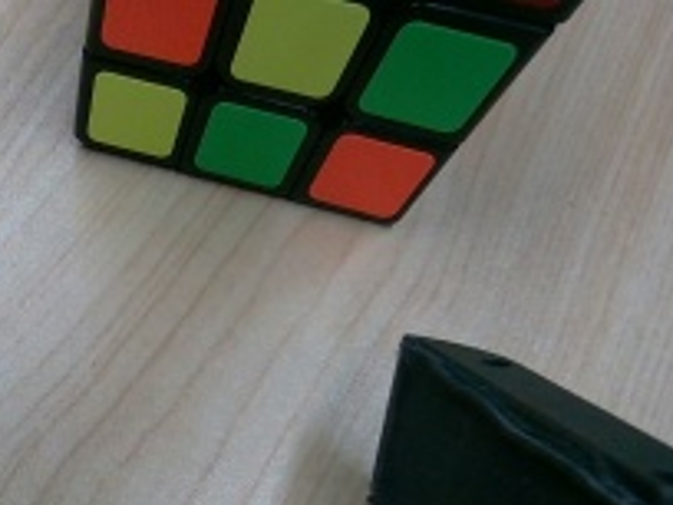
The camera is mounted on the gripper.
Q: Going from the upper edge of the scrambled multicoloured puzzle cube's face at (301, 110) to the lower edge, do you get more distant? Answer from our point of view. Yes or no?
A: Yes.
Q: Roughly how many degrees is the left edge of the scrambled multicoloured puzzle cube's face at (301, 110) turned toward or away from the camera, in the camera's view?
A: 6° away from the camera.
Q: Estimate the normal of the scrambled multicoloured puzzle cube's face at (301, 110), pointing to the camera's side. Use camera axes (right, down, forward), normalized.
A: (-0.07, 0.74, -0.67)
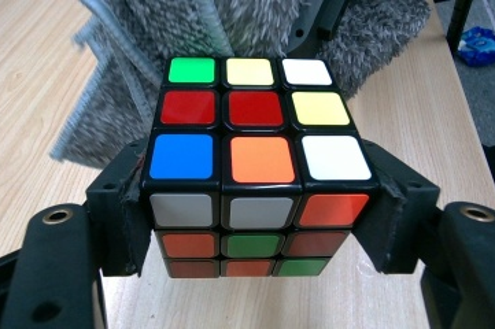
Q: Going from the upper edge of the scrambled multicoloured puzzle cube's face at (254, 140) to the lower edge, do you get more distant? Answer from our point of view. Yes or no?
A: No.
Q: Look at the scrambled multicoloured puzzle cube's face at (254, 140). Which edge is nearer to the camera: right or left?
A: The left edge.
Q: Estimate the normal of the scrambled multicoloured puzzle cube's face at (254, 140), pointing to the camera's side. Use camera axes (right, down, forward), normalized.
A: (0.10, -0.56, -0.82)
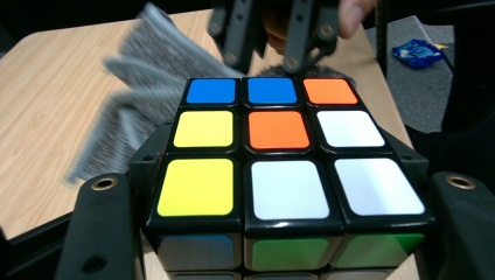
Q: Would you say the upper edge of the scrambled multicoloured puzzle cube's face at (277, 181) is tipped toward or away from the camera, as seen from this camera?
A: Away from the camera.
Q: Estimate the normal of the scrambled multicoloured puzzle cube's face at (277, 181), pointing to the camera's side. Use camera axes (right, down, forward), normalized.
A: (0.00, -0.70, -0.71)
